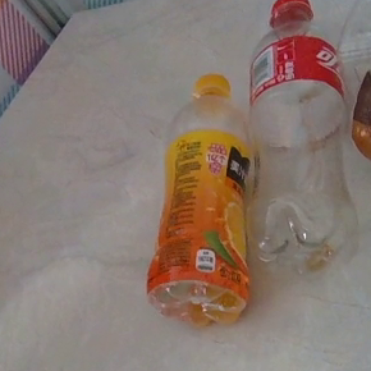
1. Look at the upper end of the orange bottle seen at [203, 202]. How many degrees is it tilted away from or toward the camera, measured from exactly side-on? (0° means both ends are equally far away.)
away by 40 degrees
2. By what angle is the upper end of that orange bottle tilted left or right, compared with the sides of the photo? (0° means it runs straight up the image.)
right by 3 degrees
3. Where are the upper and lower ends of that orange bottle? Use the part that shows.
[209, 74] and [197, 325]
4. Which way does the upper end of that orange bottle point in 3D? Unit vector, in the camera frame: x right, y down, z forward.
x=0.05, y=-0.78, z=0.63
